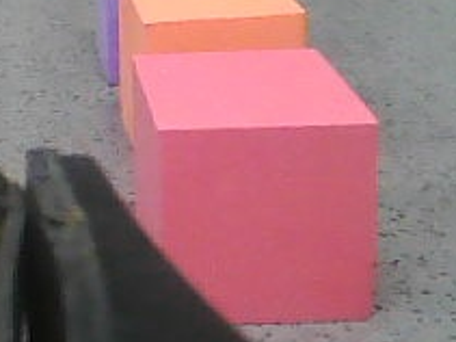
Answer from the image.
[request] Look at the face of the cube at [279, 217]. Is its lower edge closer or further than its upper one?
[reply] Further
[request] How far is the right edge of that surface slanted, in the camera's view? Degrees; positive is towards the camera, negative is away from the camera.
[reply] -12
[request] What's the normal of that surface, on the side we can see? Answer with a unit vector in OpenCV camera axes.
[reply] [0.15, 0.45, -0.88]
